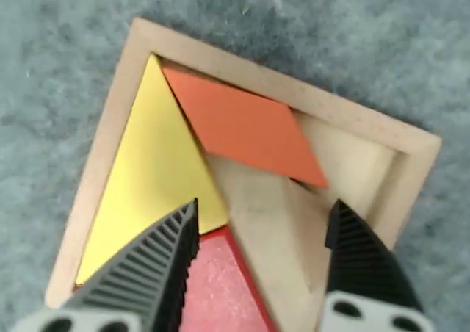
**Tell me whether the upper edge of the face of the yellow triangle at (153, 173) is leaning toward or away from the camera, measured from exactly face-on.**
Toward

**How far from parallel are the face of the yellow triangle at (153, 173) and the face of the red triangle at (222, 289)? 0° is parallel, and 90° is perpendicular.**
2 degrees

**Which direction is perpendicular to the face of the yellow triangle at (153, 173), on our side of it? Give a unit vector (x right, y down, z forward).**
[-0.04, 0.20, -0.98]

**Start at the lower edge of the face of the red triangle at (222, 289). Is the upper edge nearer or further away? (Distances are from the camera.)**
Nearer

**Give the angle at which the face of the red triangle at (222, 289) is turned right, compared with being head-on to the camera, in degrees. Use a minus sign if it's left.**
-7

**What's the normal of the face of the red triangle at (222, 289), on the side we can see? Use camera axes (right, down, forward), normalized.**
[-0.07, 0.23, -0.97]

